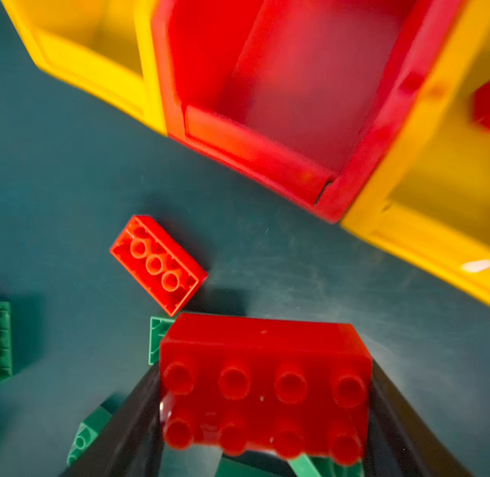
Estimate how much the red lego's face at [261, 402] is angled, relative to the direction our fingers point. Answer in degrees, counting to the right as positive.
-5

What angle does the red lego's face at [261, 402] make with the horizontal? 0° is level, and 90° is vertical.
7 degrees.

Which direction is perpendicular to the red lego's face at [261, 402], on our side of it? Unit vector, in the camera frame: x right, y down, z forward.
(-0.09, 0.05, -1.00)

